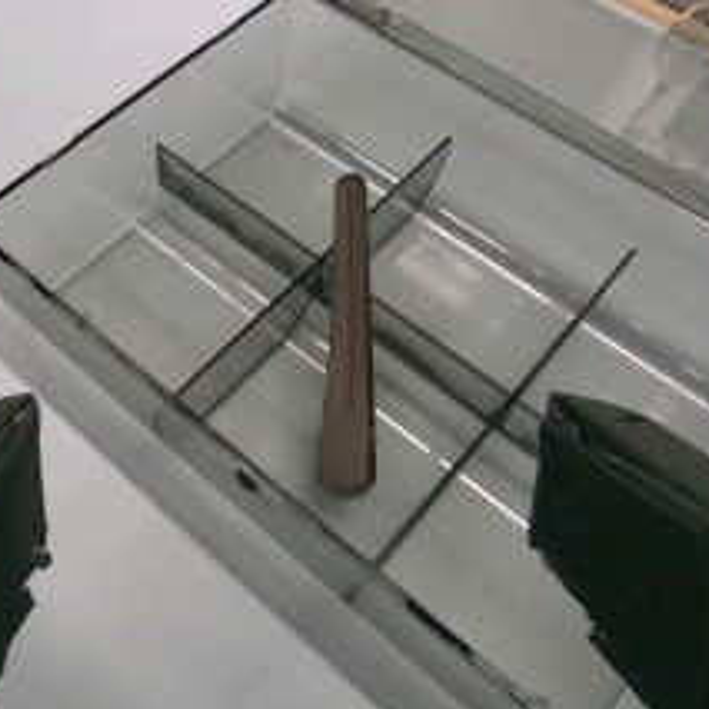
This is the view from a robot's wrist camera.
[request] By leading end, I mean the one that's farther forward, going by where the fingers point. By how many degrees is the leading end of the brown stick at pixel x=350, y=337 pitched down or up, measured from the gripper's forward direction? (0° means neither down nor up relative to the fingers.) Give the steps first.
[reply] Ends: upper x=353, y=174; lower x=347, y=494
Axis, lower to upper (right, down, forward): [0.01, -0.94, 0.35]
Fingers: [-0.17, -0.25, 0.95]
Result: 56 degrees up
